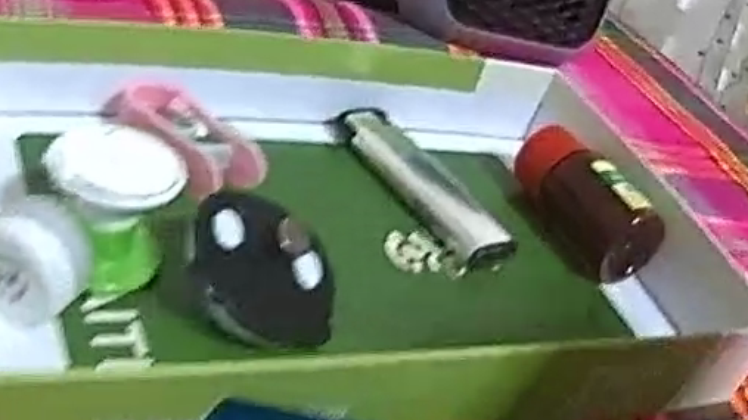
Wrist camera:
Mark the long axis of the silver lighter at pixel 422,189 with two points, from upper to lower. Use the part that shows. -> 343,110 and 498,271
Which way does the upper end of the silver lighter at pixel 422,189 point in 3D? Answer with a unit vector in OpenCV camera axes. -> (-0.57, -0.63, 0.52)
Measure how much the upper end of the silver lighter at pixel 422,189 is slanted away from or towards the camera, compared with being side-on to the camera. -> away by 31°
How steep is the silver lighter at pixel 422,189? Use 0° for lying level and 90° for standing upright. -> 1°
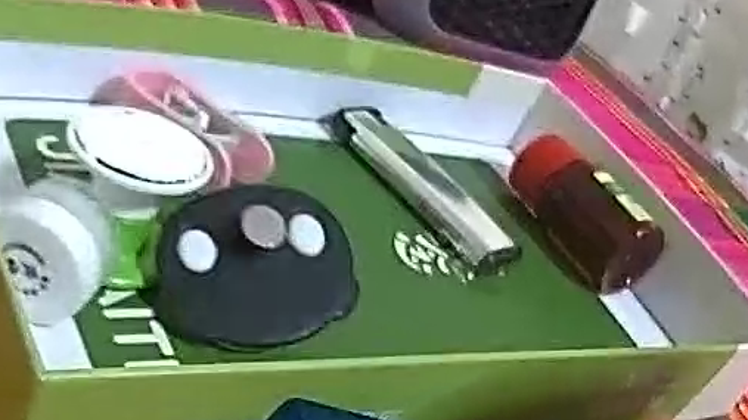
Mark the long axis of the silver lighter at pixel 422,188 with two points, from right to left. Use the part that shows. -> 504,271 and 338,107
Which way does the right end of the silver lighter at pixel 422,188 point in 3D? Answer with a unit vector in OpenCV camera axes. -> (0.62, 0.64, -0.47)
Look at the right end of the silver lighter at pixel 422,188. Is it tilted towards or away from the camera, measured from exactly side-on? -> towards
